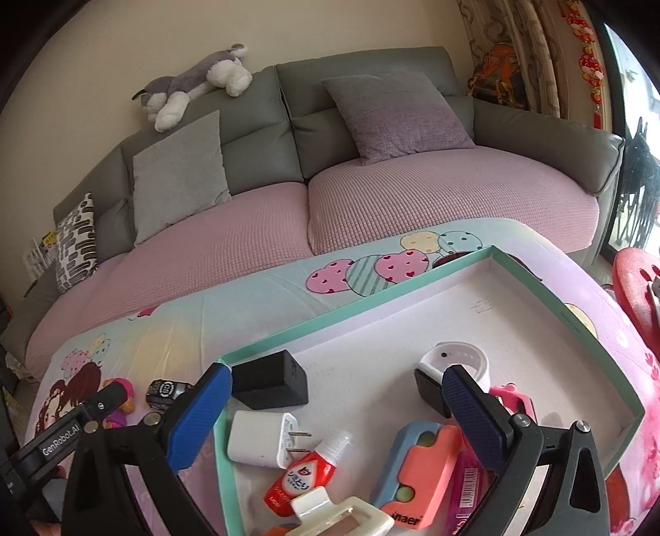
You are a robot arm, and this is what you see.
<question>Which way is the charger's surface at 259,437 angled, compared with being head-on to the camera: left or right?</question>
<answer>left</answer>
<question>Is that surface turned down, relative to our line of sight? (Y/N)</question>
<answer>N</answer>
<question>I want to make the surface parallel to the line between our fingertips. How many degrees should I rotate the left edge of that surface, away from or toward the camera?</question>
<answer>turn it toward the camera by 14 degrees</answer>
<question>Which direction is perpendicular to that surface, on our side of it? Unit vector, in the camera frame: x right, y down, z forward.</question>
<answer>[-0.25, -0.76, -0.60]</answer>
